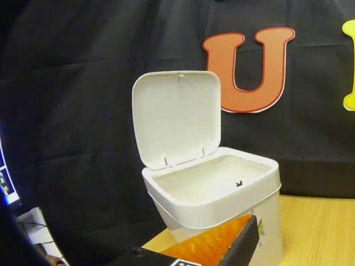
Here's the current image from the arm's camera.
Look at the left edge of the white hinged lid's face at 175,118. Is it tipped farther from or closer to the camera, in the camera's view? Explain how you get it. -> Normal (right, down, forward): (0.49, 0.17, -0.85)
Result: closer
